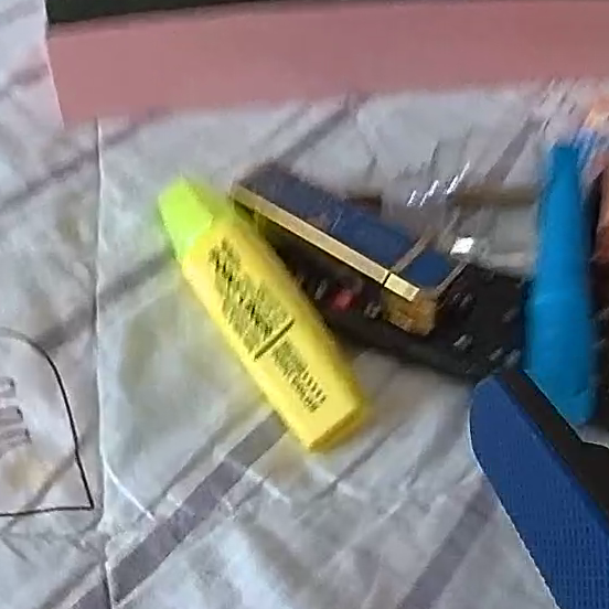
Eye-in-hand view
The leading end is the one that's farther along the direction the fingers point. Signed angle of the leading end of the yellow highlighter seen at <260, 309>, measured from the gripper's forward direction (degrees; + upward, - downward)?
25
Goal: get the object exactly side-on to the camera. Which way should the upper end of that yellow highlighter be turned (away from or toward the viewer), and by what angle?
turn it 32° toward the viewer
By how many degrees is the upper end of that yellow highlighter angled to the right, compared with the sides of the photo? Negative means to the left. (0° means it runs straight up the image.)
-34
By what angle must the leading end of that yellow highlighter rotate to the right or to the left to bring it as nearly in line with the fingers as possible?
turn it 26° to the right
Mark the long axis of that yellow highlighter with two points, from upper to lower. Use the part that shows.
<175, 182> and <345, 436>
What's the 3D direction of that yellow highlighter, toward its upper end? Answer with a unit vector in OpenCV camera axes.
[-0.52, -0.71, 0.48]
